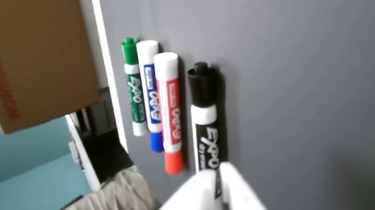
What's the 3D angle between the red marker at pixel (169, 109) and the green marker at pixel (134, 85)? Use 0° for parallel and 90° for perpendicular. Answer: 2 degrees
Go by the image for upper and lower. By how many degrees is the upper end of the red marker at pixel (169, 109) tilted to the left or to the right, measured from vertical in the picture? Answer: 5 degrees to the left
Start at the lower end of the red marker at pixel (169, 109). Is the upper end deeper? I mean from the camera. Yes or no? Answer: no
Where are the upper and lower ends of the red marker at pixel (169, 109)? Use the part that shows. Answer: (164, 52) and (175, 174)
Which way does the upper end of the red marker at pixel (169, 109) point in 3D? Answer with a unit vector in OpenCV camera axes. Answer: (-0.06, -0.84, -0.54)
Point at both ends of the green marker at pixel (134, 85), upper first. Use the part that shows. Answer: (128, 37) and (141, 135)
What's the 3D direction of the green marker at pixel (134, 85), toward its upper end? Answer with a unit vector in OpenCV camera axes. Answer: (-0.05, -0.86, -0.50)
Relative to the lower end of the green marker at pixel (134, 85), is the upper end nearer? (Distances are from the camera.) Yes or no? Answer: yes
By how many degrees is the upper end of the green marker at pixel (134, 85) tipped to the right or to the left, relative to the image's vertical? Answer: 8 degrees to the left
